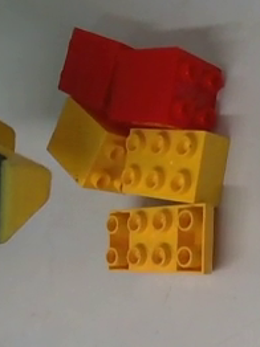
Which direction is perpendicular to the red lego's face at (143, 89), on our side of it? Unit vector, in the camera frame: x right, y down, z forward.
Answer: x=-0.71, y=-0.13, z=-0.69
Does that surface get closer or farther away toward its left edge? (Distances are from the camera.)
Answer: Farther away.
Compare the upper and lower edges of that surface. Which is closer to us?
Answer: Lower.
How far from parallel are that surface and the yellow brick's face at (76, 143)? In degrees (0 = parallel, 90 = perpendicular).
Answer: 0 degrees.
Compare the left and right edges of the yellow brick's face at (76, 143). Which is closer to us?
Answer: Right.
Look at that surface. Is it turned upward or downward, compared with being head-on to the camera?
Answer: Up.
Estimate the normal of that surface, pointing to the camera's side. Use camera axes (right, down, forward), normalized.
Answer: x=-0.71, y=-0.14, z=-0.69
